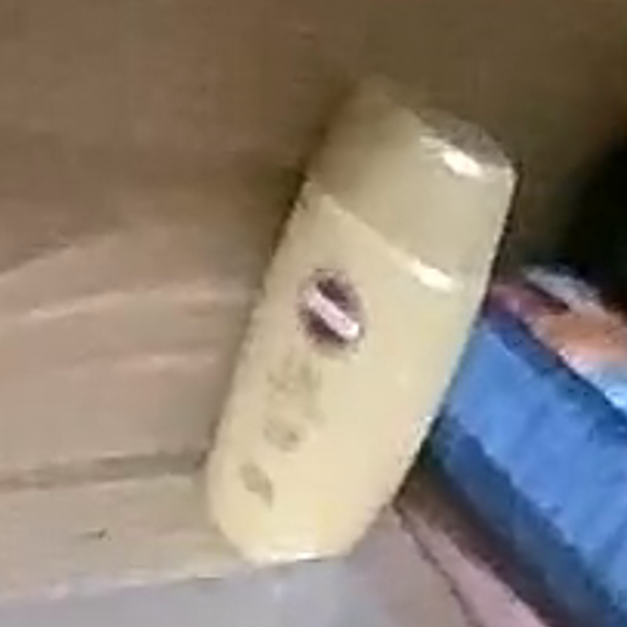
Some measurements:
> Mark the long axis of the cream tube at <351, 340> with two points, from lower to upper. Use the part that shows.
<261, 572> and <431, 105>
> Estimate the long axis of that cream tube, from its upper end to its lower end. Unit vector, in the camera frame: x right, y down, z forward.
[-0.34, 0.87, 0.35]
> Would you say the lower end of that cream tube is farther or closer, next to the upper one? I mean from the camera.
Farther
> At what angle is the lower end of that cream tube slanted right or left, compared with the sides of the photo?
20° left
